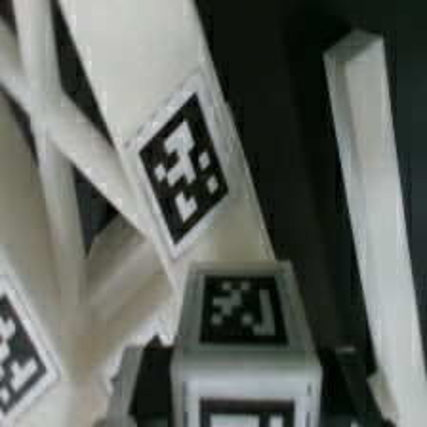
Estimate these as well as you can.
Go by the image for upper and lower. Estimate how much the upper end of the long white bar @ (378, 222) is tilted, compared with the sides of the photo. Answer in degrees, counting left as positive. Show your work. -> Ends: upper (349, 35); lower (409, 426)
Result: 9
